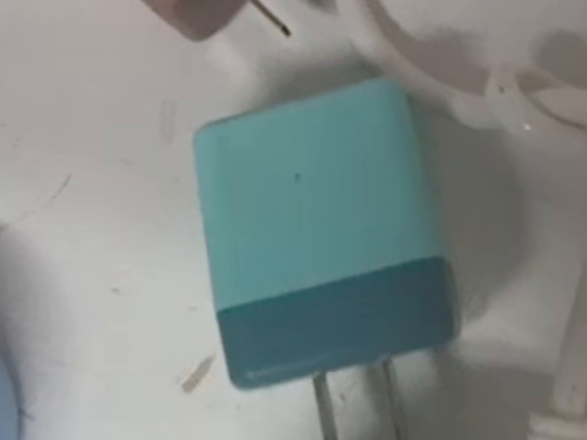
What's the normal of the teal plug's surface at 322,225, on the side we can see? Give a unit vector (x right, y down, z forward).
x=-0.21, y=-0.11, z=-0.97
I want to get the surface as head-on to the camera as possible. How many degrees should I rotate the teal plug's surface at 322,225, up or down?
Turn it down by 6 degrees
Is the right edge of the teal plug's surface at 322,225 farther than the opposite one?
No
